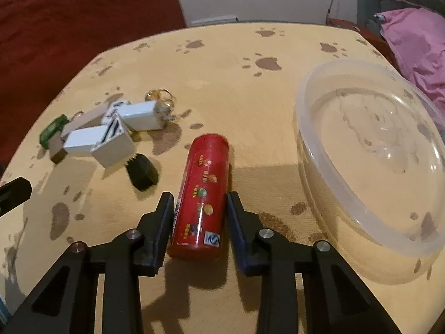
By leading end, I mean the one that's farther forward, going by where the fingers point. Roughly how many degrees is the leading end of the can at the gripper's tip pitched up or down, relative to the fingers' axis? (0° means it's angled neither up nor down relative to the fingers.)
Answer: Up by 34°.
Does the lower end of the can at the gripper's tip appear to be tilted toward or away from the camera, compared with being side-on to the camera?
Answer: Toward.
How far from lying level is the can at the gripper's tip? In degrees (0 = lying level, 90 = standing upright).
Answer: 4°.
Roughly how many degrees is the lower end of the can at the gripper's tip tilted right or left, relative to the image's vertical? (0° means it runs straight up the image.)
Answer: Left by 7°.
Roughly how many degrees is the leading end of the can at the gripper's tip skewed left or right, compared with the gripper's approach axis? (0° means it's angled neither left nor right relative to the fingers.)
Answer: Right by 7°.
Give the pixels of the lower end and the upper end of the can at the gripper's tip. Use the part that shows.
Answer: column 194, row 260 and column 209, row 133
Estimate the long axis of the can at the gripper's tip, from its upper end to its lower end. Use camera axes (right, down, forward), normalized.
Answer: x=-0.04, y=0.81, z=-0.58
